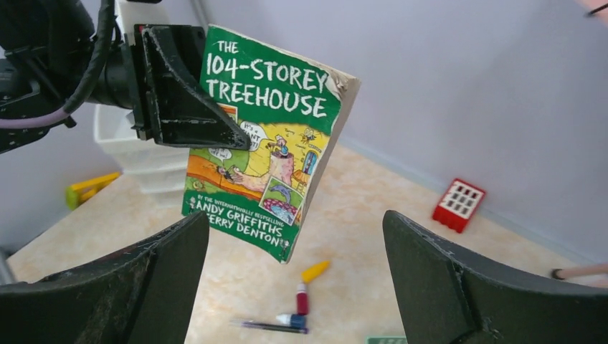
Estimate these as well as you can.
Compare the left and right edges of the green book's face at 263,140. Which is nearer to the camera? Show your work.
Normal (right, down, forward): x=-0.31, y=0.38, z=-0.87
Result: the right edge
